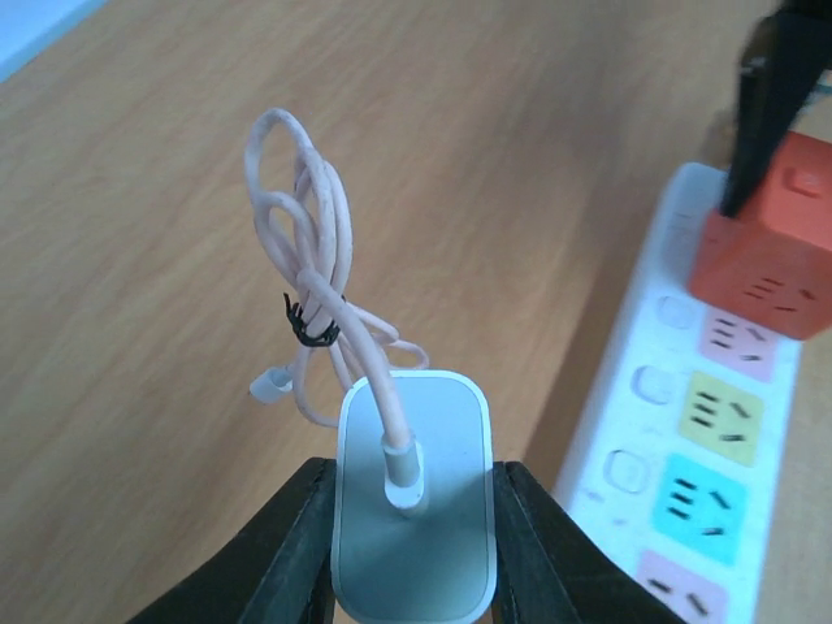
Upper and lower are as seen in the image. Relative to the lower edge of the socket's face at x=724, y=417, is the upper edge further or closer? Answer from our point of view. Further
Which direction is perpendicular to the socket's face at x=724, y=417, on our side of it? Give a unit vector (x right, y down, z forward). [0.04, -0.44, -0.90]
